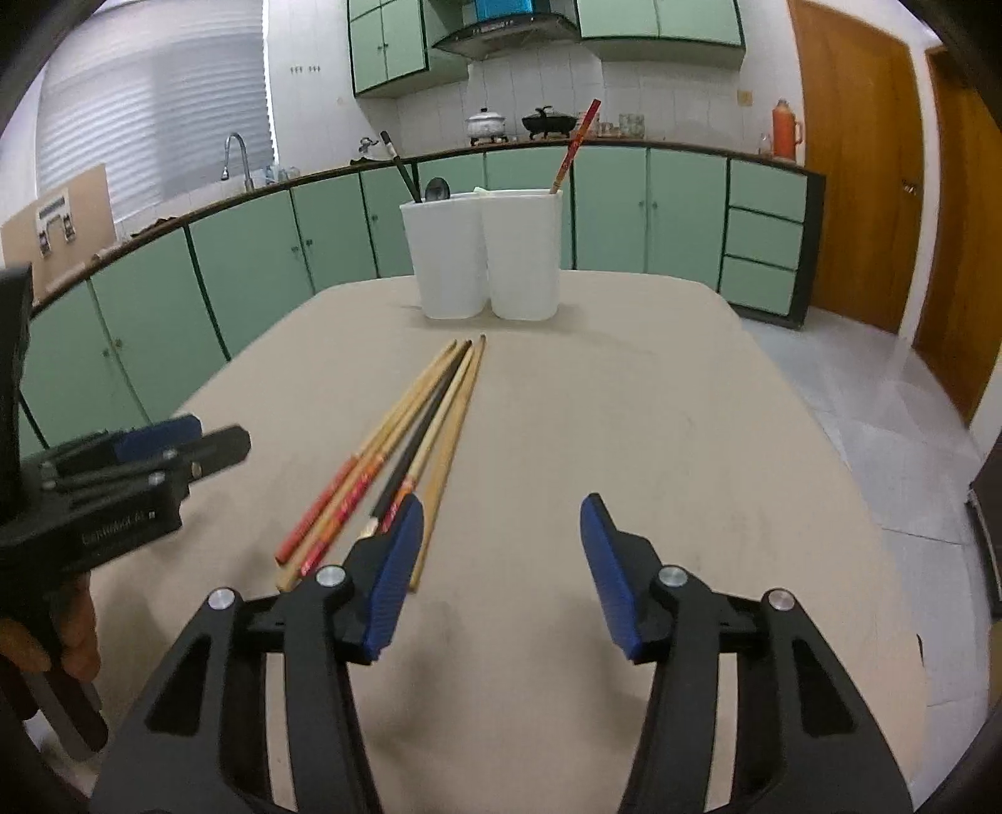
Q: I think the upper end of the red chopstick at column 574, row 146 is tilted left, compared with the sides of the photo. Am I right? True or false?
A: False
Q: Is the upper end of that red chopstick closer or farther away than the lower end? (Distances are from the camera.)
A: Closer
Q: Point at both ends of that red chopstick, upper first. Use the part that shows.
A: column 598, row 99 and column 552, row 194
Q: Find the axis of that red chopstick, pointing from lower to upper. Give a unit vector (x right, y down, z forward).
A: [0.30, -0.50, -0.81]
